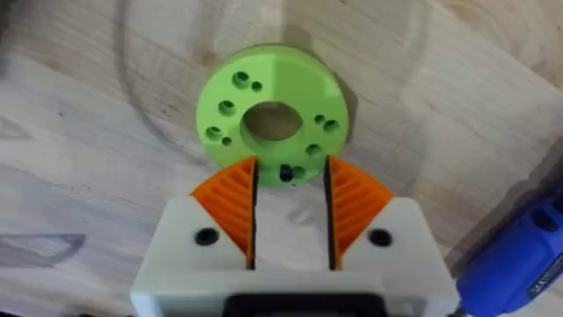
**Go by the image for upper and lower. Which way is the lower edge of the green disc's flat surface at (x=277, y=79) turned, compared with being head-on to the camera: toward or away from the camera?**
Away

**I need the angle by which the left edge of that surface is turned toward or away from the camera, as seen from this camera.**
2° away

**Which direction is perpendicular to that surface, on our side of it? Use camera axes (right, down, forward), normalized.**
[-0.03, 0.54, -0.84]

